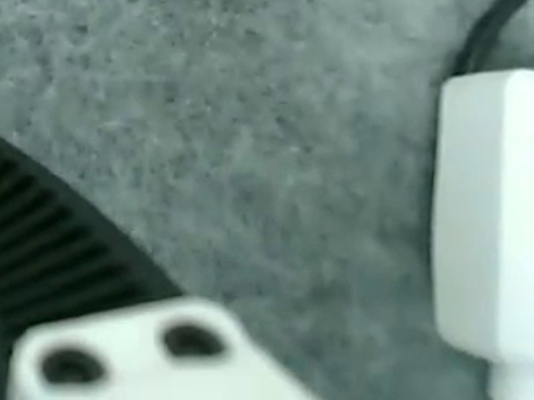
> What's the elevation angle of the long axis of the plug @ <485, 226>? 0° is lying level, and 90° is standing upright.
1°
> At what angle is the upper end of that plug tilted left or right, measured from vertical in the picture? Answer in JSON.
{"direction": "right", "degrees": 2}
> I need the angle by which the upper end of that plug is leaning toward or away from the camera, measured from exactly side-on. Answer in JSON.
{"direction": "away", "degrees": 1}
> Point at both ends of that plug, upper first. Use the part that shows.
<489, 67> and <477, 395>
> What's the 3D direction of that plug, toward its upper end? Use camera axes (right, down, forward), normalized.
(0.12, -0.99, 0.00)
